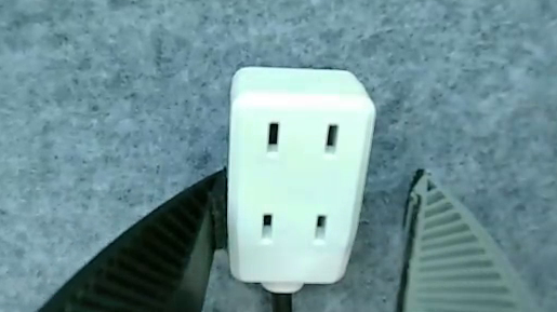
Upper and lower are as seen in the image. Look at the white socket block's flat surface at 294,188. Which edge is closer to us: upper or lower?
Upper.

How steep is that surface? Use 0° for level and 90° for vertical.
6 degrees.

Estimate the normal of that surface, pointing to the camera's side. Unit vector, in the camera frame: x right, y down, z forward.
[-0.01, 0.50, -0.87]

